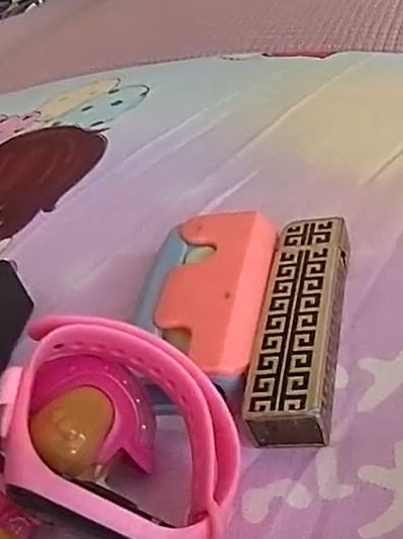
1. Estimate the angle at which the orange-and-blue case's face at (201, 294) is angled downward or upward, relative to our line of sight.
48° upward
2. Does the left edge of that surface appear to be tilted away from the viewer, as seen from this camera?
Yep
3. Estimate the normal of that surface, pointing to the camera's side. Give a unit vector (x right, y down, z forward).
(-0.32, -0.73, -0.60)
